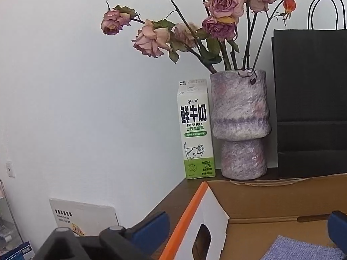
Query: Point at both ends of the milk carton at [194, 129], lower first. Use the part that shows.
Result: [201, 177] and [189, 80]
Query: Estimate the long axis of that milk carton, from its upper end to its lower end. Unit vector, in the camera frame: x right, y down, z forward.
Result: x=0.14, y=0.99, z=0.10
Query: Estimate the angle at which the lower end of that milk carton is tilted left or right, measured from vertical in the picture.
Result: 7 deg right.
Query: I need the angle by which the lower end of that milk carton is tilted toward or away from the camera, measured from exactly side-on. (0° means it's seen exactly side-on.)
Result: 6 deg away from the camera.
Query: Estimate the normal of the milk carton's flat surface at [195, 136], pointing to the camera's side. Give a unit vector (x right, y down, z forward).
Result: x=-0.19, y=0.13, z=-0.97
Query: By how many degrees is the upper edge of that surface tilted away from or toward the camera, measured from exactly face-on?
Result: 9 deg toward the camera.
